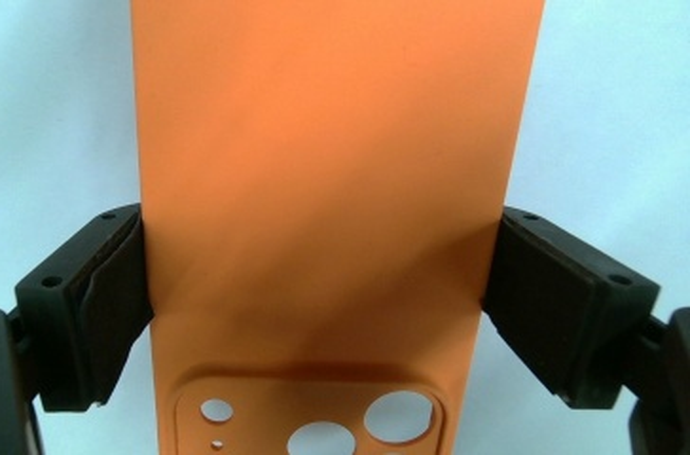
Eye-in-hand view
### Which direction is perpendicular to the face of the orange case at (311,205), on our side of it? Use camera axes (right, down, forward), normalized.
x=0.13, y=0.30, z=-0.95

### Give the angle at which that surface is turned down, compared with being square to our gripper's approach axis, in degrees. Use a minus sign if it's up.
0

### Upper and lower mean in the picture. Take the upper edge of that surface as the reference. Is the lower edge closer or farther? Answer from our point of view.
farther

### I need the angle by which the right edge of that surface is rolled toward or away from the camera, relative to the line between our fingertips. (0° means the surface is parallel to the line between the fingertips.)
0 deg

